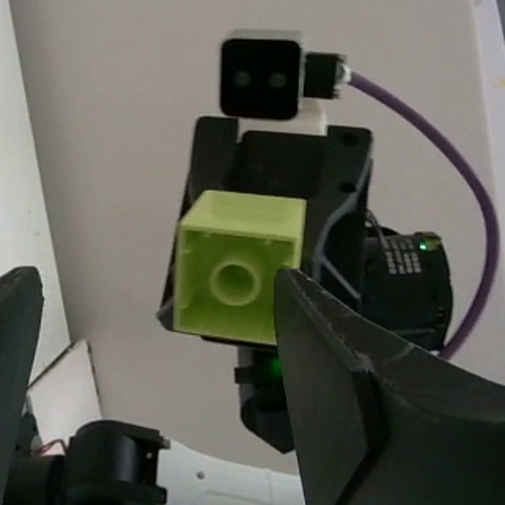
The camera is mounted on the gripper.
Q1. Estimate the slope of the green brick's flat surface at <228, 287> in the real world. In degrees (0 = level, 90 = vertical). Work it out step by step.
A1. Normal (right, down, forward): (-0.07, 0.30, -0.95)
Up: (0.99, -0.14, -0.06)
Result: 87 degrees

